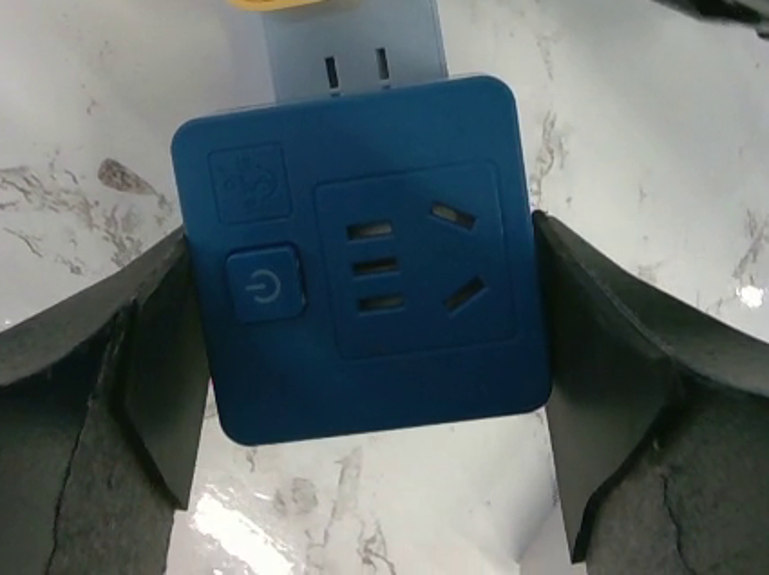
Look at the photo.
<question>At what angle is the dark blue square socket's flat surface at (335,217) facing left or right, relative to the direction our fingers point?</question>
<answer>1° right</answer>
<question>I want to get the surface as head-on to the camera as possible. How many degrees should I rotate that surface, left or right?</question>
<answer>Turn it 4° right</answer>
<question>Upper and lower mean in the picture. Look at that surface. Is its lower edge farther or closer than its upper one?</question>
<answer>Farther</answer>
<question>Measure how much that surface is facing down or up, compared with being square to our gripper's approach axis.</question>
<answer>45° up</answer>
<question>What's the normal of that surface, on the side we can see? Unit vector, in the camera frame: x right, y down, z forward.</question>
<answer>x=0.00, y=0.29, z=-0.96</answer>
